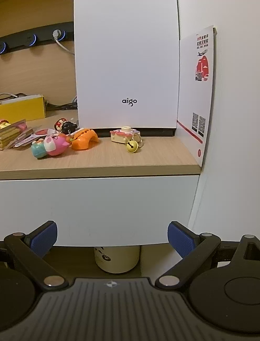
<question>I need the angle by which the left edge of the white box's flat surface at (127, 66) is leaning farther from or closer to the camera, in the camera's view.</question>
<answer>5° closer</answer>
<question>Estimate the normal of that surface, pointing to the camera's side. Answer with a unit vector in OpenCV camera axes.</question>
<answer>(0.10, 0.45, -0.89)</answer>
